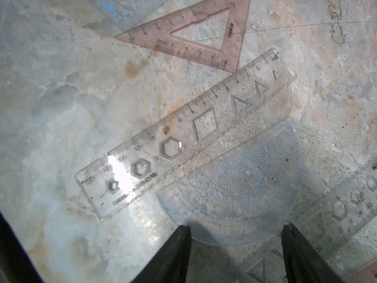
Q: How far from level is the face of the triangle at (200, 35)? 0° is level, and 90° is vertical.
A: 4 degrees
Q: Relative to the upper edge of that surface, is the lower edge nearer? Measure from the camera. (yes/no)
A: yes
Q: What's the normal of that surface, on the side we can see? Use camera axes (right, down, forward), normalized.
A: [-0.15, -0.17, -0.98]
